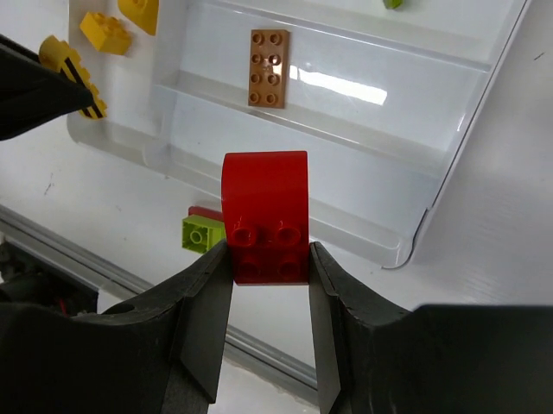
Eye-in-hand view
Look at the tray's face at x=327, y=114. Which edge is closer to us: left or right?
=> The right edge.
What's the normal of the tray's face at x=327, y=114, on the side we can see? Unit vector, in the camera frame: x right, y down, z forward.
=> x=-0.39, y=0.26, z=-0.88
